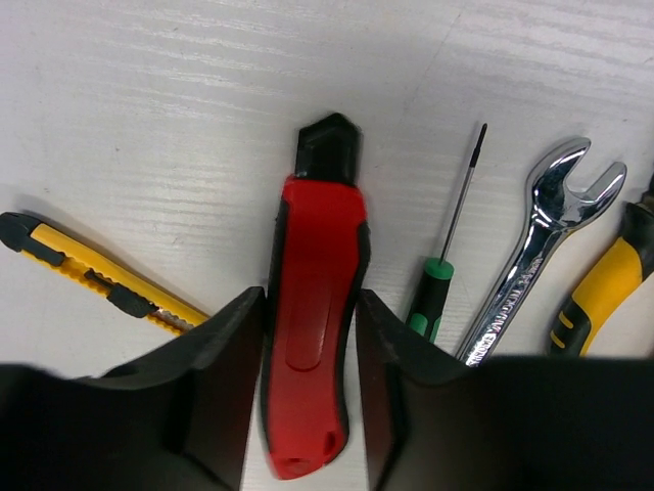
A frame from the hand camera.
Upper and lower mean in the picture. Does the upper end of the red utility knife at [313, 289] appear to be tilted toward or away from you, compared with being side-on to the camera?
Toward
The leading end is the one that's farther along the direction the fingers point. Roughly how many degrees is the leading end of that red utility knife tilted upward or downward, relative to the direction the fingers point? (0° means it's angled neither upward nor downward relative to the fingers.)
62° up
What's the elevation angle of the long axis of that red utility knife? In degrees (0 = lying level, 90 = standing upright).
8°
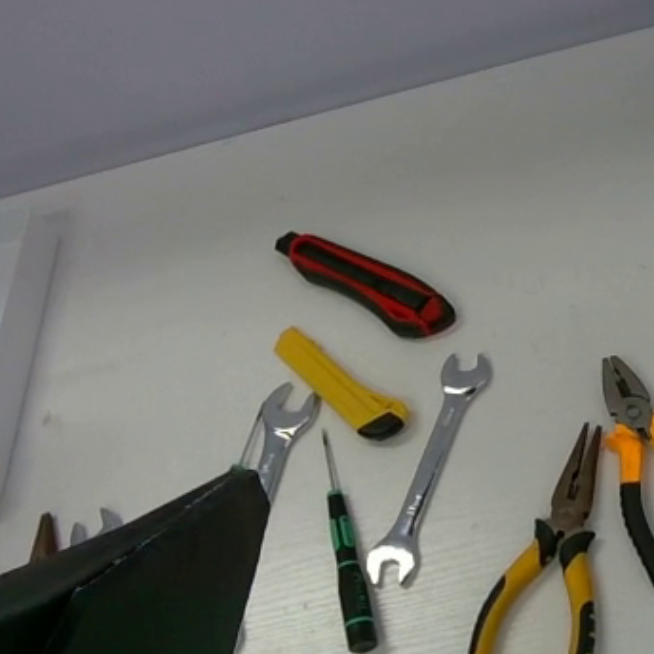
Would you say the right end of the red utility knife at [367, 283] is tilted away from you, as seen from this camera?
No
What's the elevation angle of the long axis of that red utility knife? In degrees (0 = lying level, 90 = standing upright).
0°
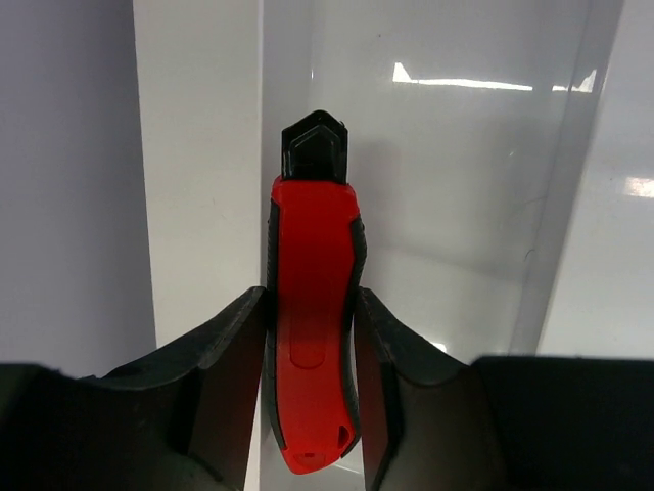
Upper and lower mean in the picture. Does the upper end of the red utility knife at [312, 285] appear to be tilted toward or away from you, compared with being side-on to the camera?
Toward
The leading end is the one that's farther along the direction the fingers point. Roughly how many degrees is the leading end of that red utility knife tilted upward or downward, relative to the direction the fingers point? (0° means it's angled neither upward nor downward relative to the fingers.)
55° up
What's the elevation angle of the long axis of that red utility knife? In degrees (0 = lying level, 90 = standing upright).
2°
